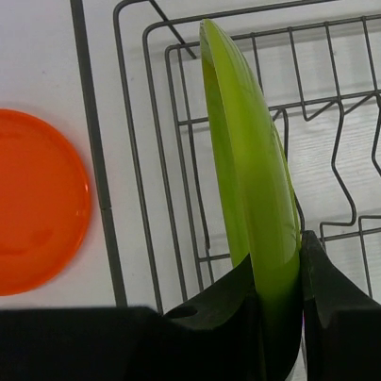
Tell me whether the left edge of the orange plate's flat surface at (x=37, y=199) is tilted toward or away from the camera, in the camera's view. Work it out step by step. Normal (right, down, forward): [-0.30, 0.00, -0.95]
Result: away from the camera
